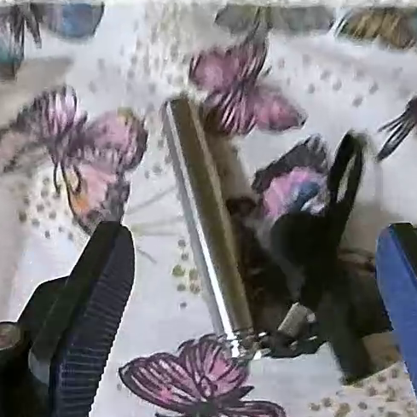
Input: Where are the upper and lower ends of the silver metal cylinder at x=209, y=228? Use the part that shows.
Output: x=176, y=96 and x=245, y=358
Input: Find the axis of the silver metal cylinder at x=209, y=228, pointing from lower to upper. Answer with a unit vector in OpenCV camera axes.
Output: x=-0.22, y=-0.86, z=0.46
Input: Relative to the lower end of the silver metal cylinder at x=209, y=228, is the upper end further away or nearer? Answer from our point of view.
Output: further away
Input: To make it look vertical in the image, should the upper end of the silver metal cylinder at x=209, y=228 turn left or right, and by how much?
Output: turn it 15 degrees right
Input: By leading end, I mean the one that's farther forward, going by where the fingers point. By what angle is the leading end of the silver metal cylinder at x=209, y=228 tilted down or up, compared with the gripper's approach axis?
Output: 37 degrees up
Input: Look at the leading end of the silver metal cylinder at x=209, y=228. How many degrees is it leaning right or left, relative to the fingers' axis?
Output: 19 degrees left
